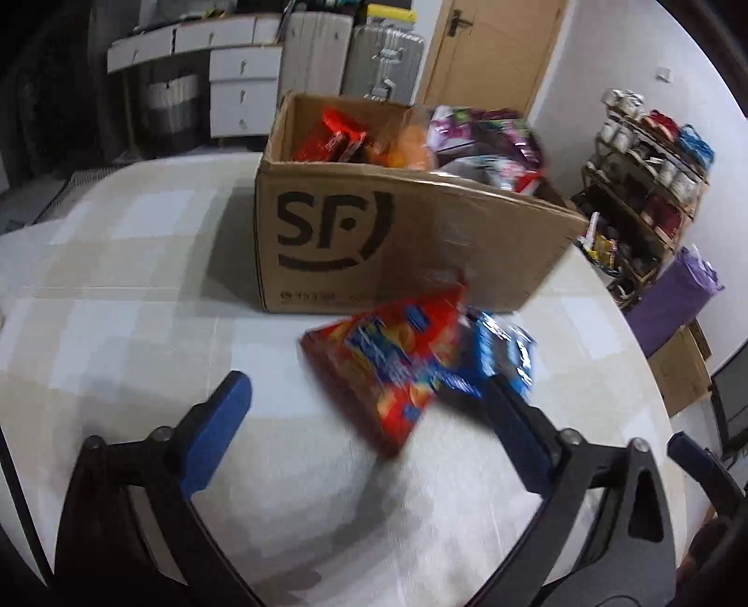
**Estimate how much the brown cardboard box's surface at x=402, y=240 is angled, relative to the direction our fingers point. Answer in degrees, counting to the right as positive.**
8

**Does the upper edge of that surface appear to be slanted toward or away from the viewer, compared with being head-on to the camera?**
Toward

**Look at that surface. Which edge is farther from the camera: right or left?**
Right

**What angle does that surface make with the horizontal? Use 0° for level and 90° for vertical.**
89 degrees

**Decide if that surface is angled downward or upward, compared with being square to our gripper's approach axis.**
Down

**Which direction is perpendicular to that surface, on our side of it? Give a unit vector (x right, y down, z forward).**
[0.13, 0.78, -0.61]

